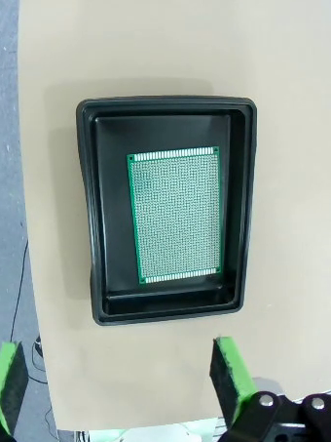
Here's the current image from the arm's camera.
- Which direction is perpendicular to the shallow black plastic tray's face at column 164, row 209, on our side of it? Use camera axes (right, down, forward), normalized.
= [0.20, 0.31, -0.93]
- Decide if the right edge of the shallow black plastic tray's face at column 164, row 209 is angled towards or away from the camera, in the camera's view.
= Away from the camera
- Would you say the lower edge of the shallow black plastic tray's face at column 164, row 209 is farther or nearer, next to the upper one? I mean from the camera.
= Farther
